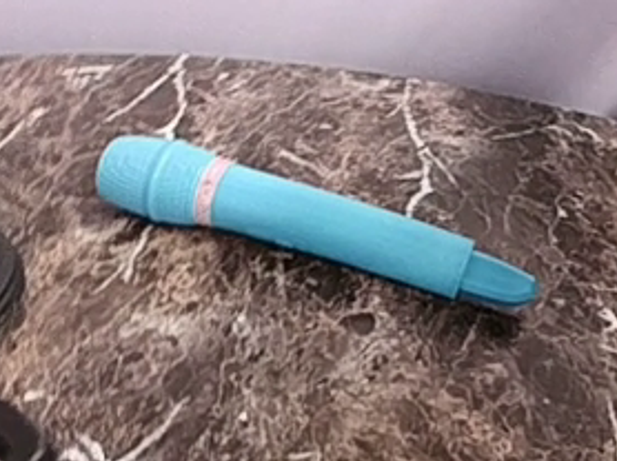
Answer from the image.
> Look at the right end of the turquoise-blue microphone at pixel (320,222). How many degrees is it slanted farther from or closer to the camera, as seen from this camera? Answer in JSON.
{"direction": "closer", "degrees": 12}
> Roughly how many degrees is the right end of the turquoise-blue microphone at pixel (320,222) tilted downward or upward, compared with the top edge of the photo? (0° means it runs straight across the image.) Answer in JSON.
{"direction": "down", "degrees": 17}
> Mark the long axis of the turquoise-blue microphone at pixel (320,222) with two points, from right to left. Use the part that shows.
(535,298) and (100,162)
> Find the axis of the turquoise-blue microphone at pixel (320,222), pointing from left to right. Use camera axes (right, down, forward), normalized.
[0.93, 0.30, -0.20]
